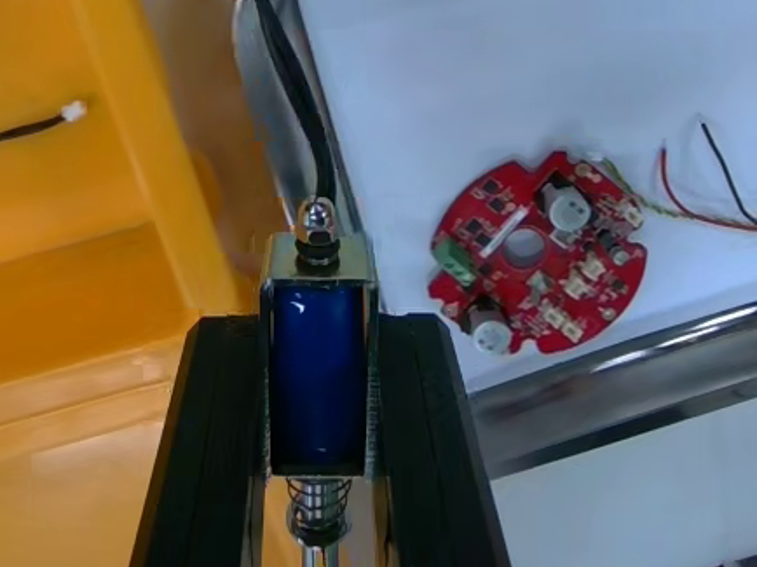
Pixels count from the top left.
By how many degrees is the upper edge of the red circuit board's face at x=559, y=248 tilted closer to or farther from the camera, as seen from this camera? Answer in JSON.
{"direction": "closer", "degrees": 30}
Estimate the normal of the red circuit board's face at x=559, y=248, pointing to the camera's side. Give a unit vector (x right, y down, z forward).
(0.04, 0.53, -0.85)
